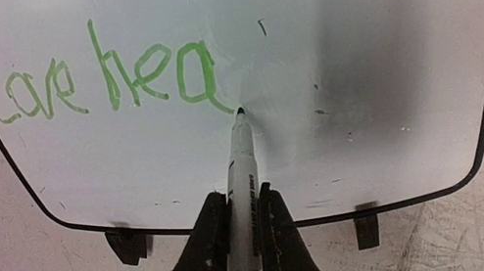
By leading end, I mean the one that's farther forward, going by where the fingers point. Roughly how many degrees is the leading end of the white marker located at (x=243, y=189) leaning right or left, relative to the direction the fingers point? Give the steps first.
Ends: upper (x=242, y=109); lower (x=245, y=270)
Axis, lower to upper (right, down, forward): x=-0.01, y=-0.43, z=0.90
Fingers: x=0.00, y=-0.68, z=0.73
Result: 0°

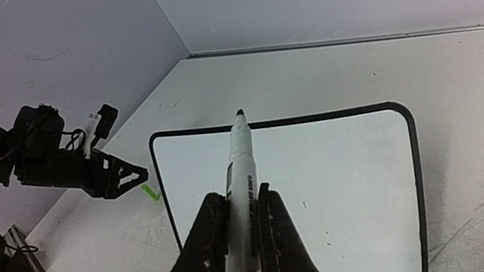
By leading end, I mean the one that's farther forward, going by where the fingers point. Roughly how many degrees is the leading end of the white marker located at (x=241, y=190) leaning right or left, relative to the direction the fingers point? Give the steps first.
Ends: upper (x=242, y=109); lower (x=241, y=271)
Axis, lower to upper (right, down, forward): x=0.00, y=-0.52, z=0.85
Fingers: x=-0.01, y=-0.68, z=0.73
Result: 0°

